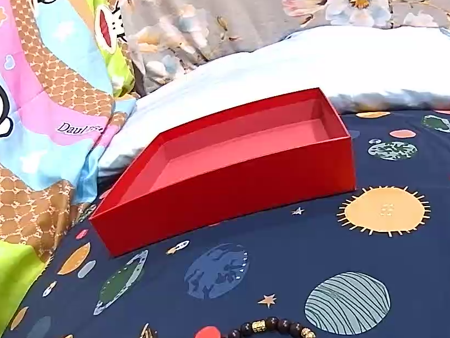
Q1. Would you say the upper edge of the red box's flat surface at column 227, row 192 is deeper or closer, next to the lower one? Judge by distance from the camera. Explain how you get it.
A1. Normal (right, down, forward): (-0.10, 0.43, -0.90)
Result: Closer

